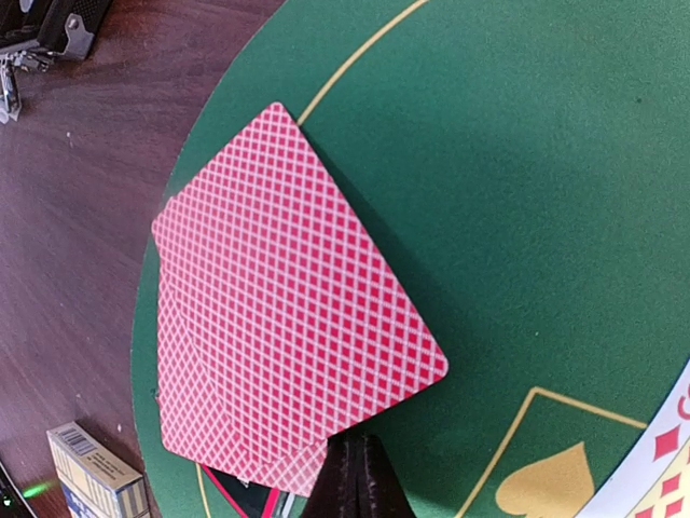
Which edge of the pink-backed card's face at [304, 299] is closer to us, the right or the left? The right edge.
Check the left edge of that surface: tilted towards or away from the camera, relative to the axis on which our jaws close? Away.
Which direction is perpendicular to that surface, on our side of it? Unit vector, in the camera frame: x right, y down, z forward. x=-0.36, y=-0.11, z=-0.93
